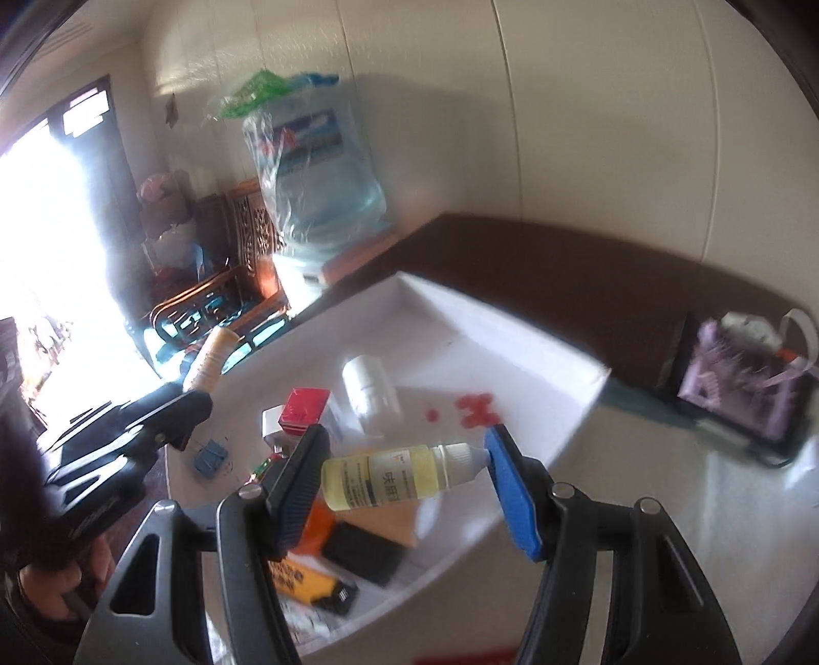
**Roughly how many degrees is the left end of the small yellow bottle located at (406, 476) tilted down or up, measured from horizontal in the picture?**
down by 12 deg

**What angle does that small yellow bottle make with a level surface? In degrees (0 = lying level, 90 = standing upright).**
5 deg

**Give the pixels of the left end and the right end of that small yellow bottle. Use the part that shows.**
(322, 490) and (488, 456)

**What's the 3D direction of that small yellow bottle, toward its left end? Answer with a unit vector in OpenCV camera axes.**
(-0.98, 0.18, -0.12)

